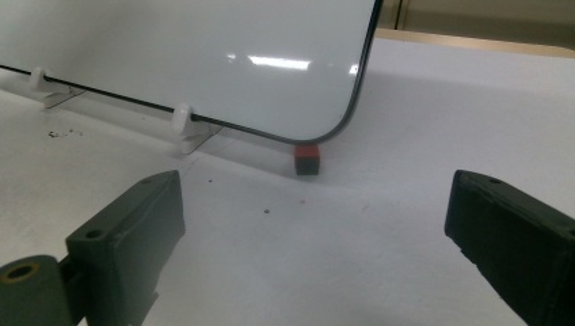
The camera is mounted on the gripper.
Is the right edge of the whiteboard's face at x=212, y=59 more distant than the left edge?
no
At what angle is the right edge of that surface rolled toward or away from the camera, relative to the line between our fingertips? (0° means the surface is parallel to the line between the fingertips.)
21° toward the camera
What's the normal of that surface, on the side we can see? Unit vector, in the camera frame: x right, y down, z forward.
x=-0.35, y=0.01, z=-0.93
